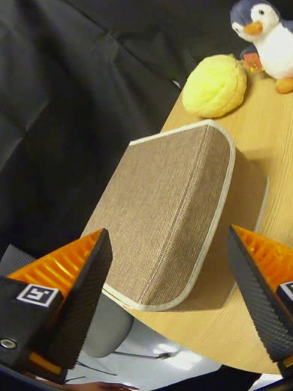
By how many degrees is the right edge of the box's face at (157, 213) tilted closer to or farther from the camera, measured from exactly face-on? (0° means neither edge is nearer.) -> 48 degrees closer
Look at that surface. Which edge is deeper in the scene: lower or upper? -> Upper
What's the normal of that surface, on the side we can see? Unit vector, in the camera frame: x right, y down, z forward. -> (-0.73, -0.39, -0.57)
